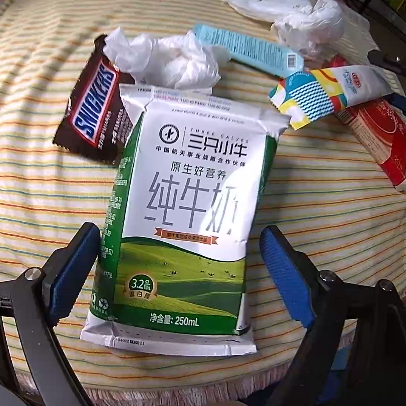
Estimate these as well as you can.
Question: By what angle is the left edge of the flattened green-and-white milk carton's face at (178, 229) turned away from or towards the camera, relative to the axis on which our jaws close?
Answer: 0 degrees

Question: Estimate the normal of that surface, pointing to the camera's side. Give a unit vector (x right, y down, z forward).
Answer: [0.12, -0.04, -0.99]

